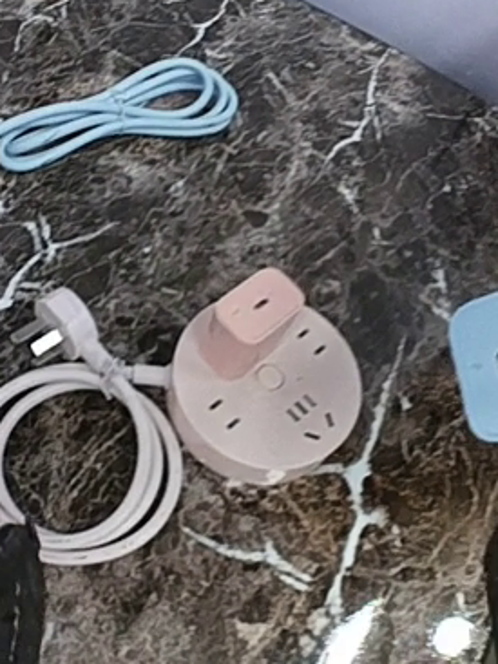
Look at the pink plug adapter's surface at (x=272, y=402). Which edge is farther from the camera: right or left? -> right
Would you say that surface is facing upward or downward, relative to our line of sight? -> up
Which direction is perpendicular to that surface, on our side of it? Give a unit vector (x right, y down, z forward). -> (0.24, -0.47, -0.85)
